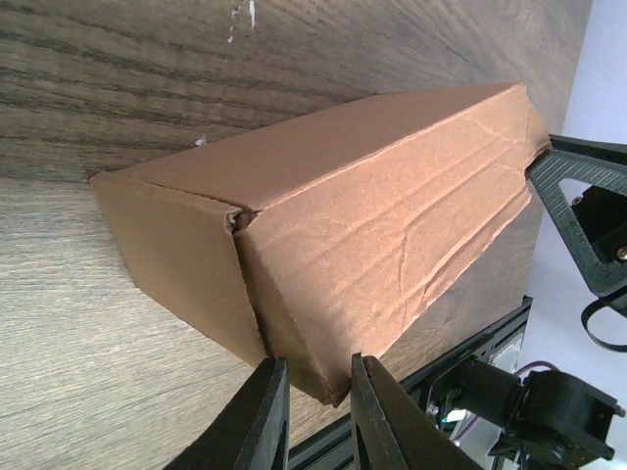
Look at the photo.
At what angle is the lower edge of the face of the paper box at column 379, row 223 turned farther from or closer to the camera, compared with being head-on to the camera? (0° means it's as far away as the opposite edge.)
6° closer to the camera

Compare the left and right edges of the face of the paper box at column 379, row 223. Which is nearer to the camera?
the left edge

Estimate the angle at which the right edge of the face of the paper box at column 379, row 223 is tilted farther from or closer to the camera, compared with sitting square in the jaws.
42° farther from the camera

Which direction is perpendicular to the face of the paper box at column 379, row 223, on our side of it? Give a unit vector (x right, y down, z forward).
(0.66, -0.05, -0.75)

